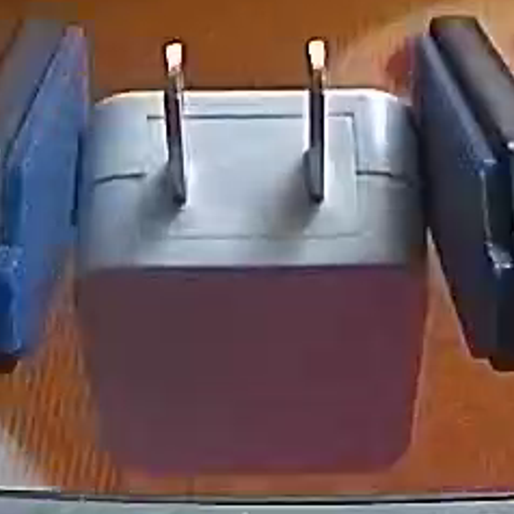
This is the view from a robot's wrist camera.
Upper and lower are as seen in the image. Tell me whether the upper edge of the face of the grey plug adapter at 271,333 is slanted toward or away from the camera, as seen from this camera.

toward

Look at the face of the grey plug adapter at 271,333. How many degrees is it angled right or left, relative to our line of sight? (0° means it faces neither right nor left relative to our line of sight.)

left by 1°

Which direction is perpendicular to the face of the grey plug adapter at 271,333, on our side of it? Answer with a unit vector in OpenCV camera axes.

(-0.02, 0.67, -0.74)

